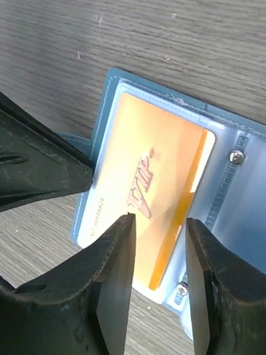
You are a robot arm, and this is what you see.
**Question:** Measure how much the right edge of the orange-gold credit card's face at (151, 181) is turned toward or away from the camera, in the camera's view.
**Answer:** 33° toward

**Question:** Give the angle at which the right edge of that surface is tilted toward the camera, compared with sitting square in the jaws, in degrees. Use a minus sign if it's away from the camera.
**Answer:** 31

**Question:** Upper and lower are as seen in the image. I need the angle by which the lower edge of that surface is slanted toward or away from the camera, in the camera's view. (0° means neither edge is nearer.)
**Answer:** 9° away

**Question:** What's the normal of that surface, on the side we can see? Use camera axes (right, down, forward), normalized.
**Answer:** x=-0.59, y=0.12, z=-0.80

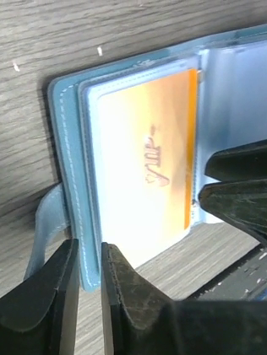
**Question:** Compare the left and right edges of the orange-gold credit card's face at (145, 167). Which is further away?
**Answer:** right

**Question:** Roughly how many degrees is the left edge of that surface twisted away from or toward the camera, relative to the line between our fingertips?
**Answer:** 35° toward

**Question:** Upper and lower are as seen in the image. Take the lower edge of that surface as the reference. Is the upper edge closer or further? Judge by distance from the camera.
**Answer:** closer

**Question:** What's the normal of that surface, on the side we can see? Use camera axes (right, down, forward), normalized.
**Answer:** x=0.65, y=0.31, z=-0.69

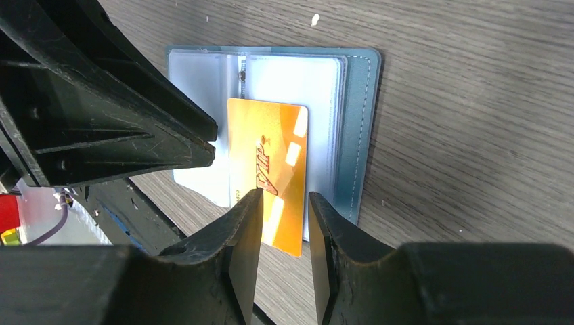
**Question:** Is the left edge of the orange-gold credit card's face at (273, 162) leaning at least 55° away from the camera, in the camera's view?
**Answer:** no

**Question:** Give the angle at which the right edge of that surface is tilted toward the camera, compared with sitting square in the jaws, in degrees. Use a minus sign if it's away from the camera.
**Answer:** 36

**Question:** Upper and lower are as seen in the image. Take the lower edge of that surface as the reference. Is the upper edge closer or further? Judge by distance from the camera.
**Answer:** closer

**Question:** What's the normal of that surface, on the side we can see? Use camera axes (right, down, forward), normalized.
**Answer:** x=-0.60, y=0.23, z=-0.77

